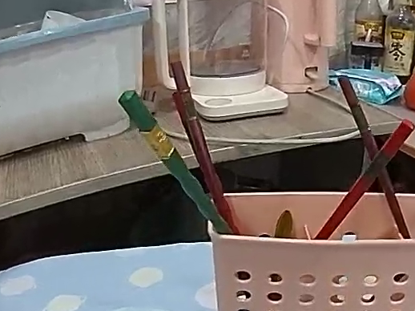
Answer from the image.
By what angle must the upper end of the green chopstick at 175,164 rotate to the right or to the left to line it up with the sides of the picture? Turn it 36° right
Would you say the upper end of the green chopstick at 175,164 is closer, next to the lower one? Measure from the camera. Yes
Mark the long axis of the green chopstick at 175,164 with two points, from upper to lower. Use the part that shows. 123,92 and 227,235
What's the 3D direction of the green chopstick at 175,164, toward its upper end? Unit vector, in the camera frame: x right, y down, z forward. [-0.43, -0.67, -0.60]
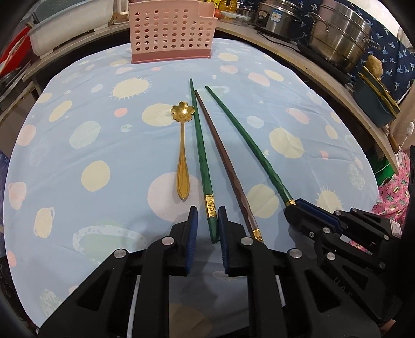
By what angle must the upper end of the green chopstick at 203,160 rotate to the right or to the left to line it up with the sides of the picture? Turn it 9° right
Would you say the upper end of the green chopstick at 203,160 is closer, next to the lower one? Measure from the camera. No
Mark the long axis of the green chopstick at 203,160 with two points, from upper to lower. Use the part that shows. 190,78 and 216,243
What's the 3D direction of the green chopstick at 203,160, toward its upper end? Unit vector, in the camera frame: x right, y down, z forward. [-0.14, -0.86, 0.49]
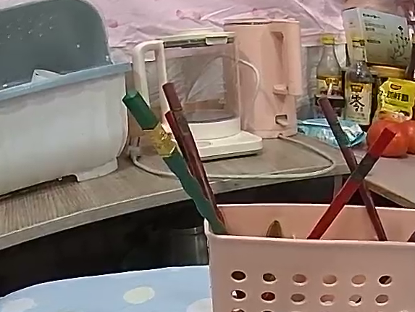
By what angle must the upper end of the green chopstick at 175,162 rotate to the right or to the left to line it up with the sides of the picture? Turn it 33° right
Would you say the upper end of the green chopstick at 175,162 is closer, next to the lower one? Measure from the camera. Yes
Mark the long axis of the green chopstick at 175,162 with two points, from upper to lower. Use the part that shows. 128,92 and 221,235
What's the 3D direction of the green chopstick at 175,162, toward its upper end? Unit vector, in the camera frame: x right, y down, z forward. [-0.39, -0.73, -0.56]
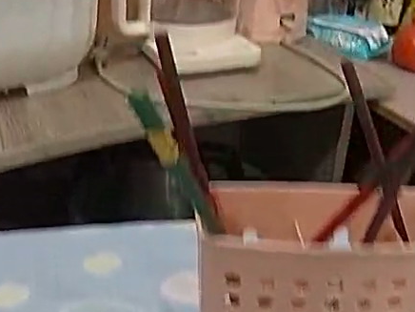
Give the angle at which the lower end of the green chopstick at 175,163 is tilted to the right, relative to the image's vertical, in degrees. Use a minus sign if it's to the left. 31
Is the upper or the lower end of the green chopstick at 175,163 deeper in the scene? Lower
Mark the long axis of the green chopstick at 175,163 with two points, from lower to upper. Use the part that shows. 219,235 and 132,91
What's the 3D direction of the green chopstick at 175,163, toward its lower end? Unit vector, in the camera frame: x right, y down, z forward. [0.33, 0.61, 0.72]
